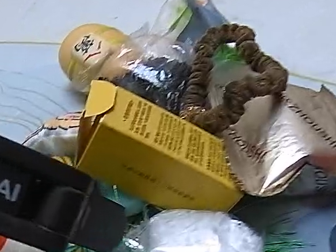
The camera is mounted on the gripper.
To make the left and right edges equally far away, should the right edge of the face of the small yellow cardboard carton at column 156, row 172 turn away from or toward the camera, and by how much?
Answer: turn it 1 deg away from the camera
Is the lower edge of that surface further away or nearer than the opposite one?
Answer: further away
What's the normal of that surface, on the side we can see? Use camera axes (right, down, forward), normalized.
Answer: x=0.00, y=0.43, z=-0.90
